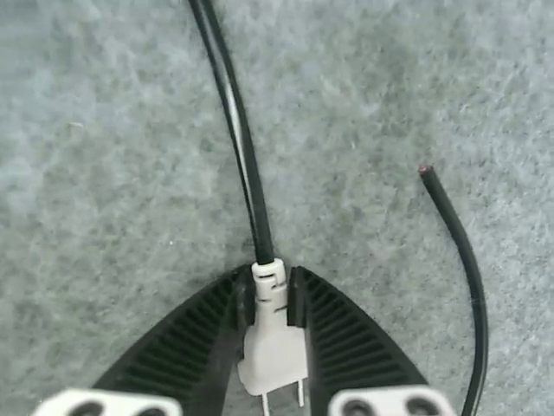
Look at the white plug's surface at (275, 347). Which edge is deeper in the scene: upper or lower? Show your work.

Normal (right, down, forward): x=0.31, y=0.22, z=-0.93
Result: The lower edge.

